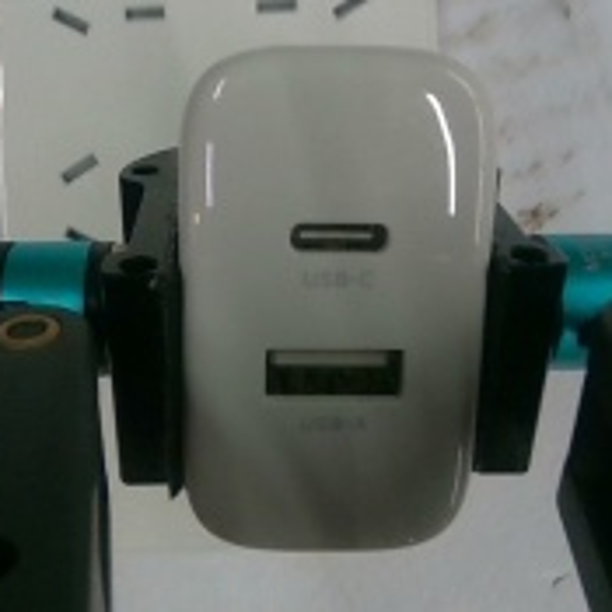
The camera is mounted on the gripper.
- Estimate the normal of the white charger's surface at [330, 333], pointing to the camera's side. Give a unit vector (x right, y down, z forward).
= (0.05, 0.24, -0.97)
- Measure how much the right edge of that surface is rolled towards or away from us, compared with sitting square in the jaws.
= 2 degrees towards us
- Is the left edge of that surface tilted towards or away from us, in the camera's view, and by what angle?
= 5 degrees towards us
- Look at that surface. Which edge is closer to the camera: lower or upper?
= the upper edge
